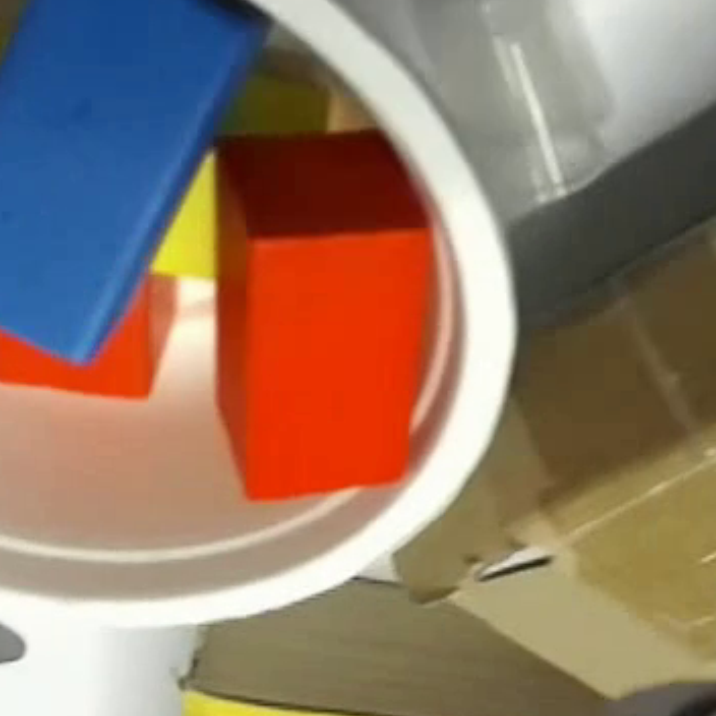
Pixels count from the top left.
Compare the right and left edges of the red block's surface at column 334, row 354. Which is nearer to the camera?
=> Left.
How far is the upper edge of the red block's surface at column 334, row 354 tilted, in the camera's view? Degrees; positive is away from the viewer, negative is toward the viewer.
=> -42
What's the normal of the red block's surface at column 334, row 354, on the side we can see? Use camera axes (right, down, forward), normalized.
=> x=0.17, y=0.66, z=-0.74
